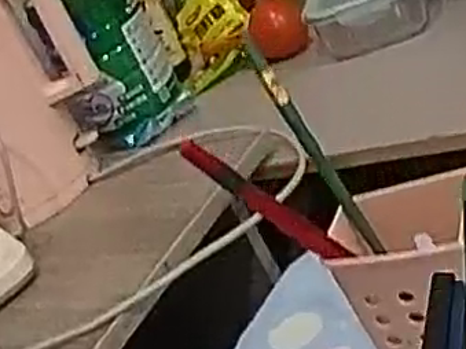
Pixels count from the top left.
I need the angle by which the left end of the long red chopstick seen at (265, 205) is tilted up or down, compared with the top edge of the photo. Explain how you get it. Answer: Ends: left (179, 143); right (352, 265)
Result: 35° up.
